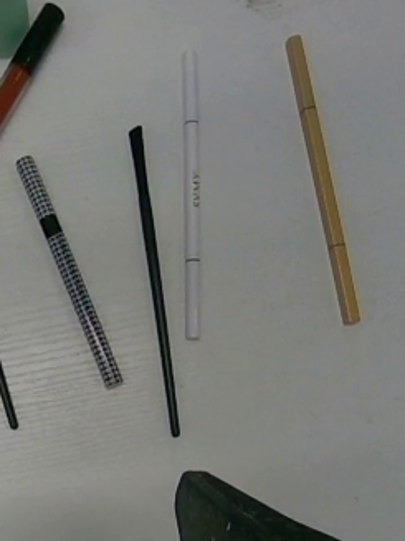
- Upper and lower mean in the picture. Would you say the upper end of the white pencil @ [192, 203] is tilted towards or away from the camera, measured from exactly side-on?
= away
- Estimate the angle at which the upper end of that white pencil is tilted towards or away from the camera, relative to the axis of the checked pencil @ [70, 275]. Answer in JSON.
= {"direction": "away", "degrees": 5}
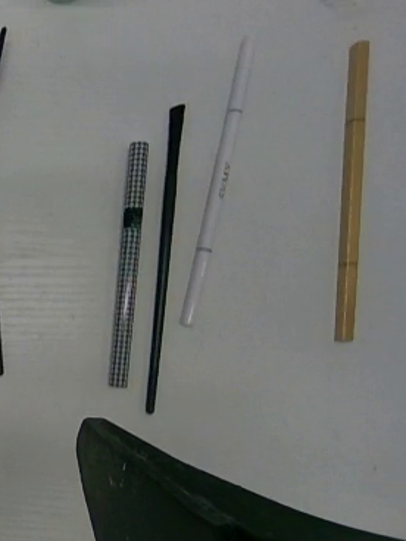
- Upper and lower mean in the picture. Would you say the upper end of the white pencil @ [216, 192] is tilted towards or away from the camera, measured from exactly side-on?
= away
